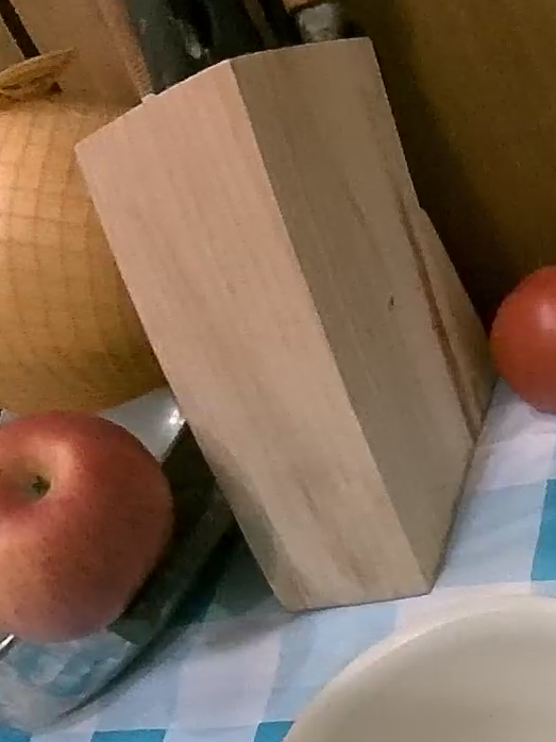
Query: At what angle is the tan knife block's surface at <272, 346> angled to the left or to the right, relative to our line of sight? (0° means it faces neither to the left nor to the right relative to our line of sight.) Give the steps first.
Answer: Normal (right, down, forward): [-0.42, 0.42, -0.81]
Result: 27° to the left
